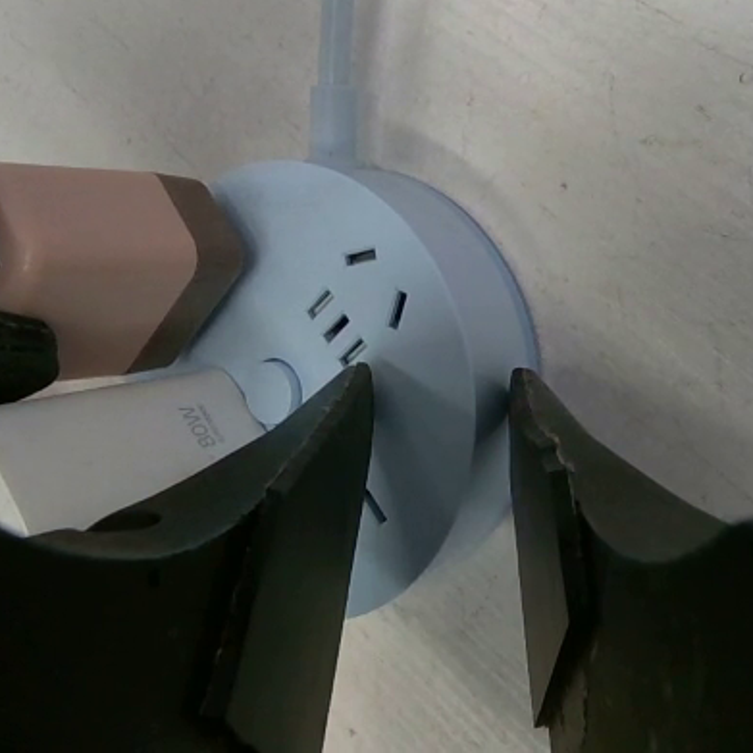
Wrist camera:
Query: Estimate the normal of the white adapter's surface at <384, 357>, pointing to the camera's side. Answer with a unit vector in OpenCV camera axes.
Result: [-0.57, 0.12, -0.81]
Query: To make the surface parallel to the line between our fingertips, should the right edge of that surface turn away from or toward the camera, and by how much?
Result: Turn it 27 degrees away from the camera.
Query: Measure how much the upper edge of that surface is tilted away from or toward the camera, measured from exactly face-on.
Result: 7 degrees toward the camera.
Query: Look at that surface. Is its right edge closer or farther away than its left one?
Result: Closer.
